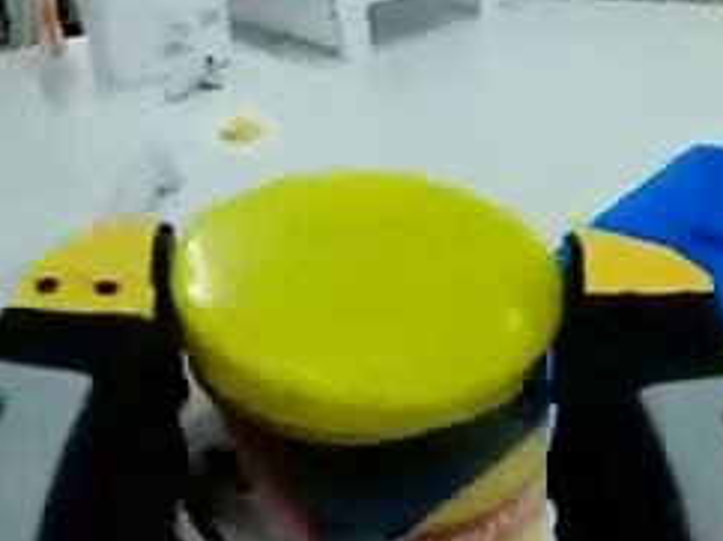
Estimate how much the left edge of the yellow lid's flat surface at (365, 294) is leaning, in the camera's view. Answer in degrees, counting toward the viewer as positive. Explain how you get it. Normal (right, down, forward): [0.06, -0.70, -0.71]
Result: 5
